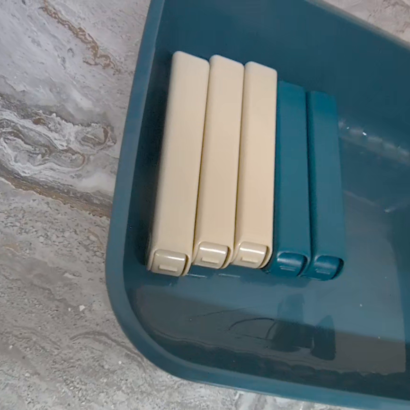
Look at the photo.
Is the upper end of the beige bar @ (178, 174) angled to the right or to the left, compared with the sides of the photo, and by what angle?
right by 7°

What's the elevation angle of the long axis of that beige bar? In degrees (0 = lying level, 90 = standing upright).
3°

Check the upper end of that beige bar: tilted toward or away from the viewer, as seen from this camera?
away

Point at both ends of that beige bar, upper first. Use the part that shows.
(192, 54) and (167, 275)

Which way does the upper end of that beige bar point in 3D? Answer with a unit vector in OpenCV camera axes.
[0.09, -0.91, 0.41]

